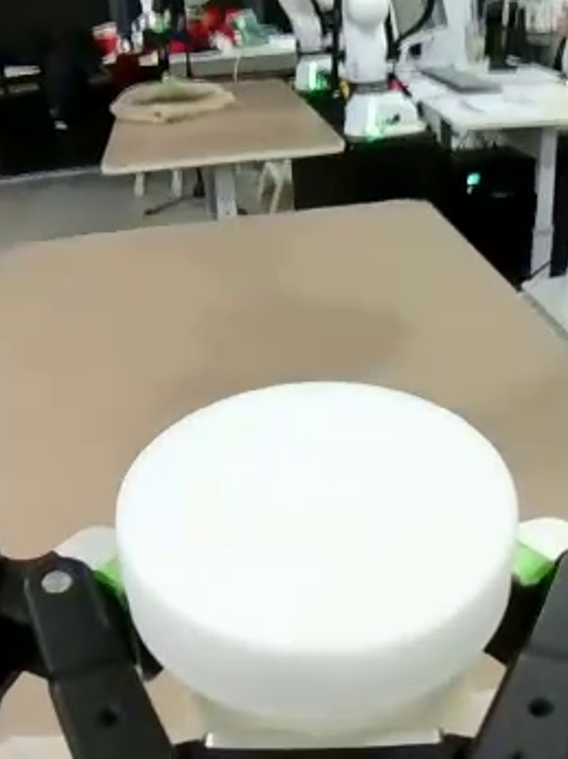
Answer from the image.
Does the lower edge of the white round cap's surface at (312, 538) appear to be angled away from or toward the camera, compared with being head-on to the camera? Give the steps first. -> Normal (right, down, forward): (-0.06, -0.80, -0.60)
Result: Toward.
